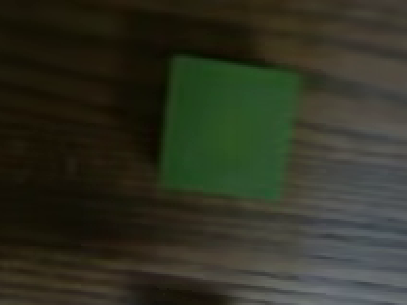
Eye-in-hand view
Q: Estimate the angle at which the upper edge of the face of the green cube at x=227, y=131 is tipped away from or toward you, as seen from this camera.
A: 2° toward.
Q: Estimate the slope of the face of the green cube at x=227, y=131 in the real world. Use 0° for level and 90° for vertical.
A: 1°.
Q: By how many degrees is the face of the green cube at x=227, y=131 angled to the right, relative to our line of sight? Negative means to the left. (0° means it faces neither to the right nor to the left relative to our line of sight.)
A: 8
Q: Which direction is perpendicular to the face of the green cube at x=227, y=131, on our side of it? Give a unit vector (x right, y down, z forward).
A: x=0.10, y=0.07, z=-0.99
